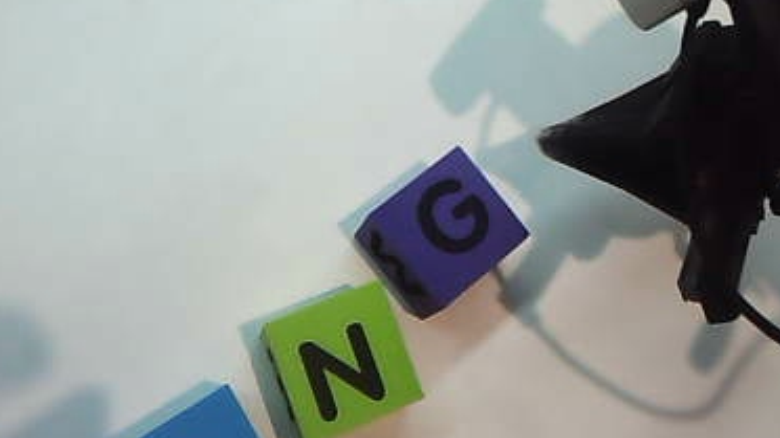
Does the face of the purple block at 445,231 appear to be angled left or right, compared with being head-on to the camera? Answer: right
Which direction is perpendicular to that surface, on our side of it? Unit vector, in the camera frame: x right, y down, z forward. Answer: (0.14, -0.20, -0.97)
